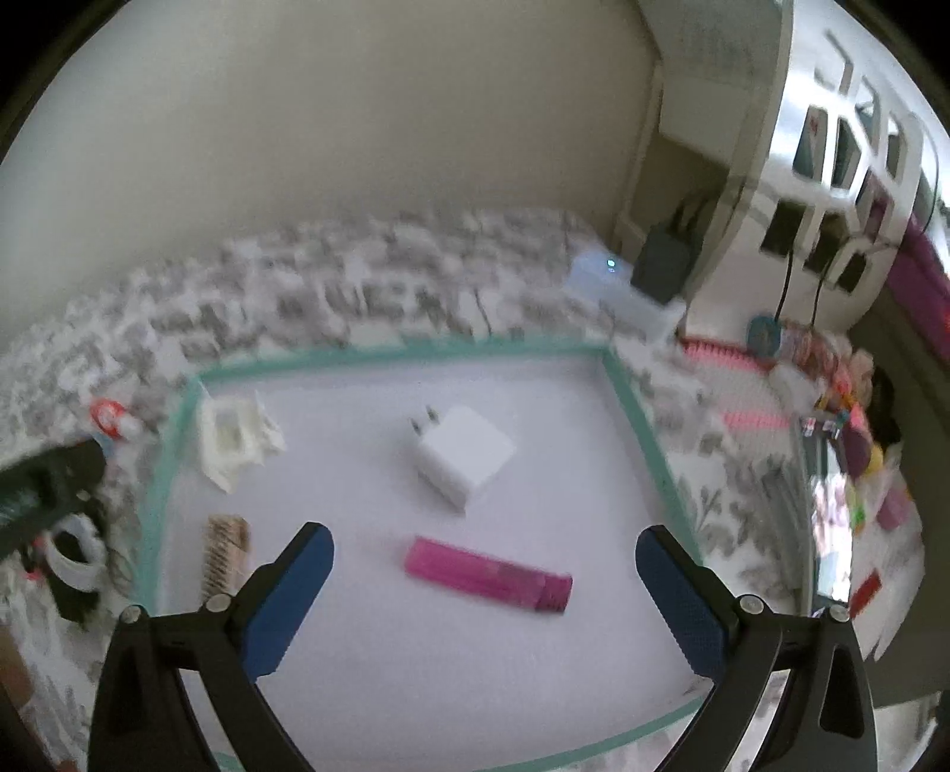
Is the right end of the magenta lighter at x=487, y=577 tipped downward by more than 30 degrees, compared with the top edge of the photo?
no
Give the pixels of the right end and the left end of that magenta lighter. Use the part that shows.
x=568, y=599 and x=408, y=551
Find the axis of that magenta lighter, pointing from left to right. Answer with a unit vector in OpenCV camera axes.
[0.95, 0.25, -0.18]
